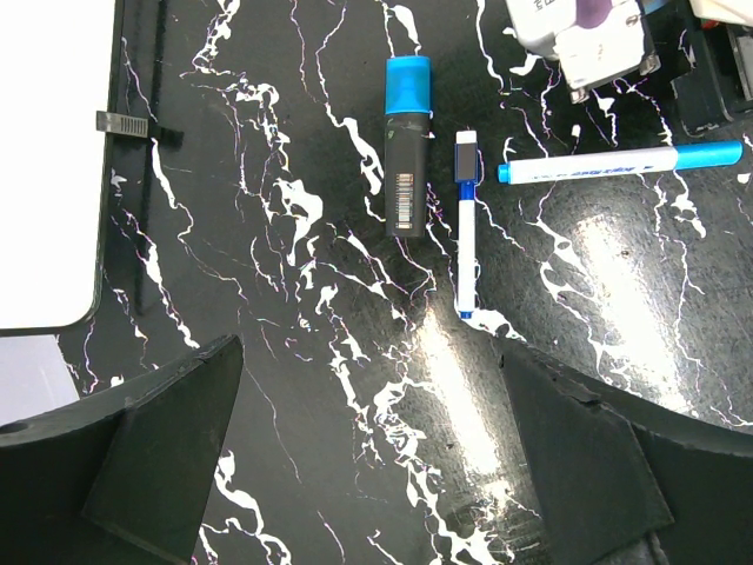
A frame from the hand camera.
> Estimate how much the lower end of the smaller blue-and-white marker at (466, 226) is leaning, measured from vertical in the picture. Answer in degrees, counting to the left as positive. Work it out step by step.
Ends: lower (465, 318); upper (468, 131)
Result: 1
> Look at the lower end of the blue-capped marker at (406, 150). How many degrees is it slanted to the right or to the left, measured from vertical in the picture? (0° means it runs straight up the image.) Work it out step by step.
Ends: lower (403, 236); upper (408, 55)
Result: left by 1°
